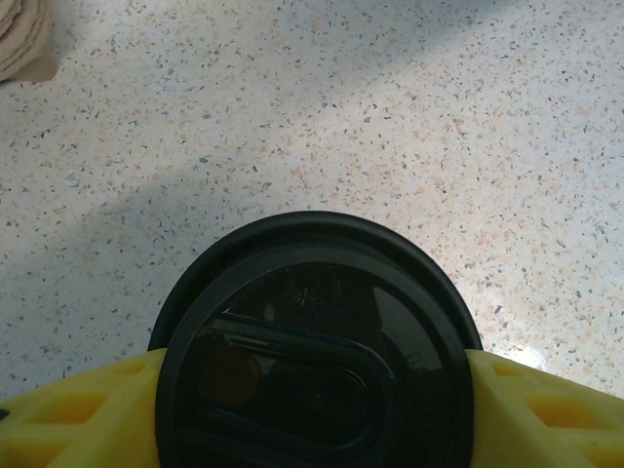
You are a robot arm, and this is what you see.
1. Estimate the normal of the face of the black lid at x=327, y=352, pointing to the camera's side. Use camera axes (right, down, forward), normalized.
x=0.05, y=-0.13, z=-0.99
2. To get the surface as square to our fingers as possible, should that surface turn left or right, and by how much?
turn it left by 5°
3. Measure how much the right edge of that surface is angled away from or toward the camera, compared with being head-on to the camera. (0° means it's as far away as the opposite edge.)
away from the camera by 5°
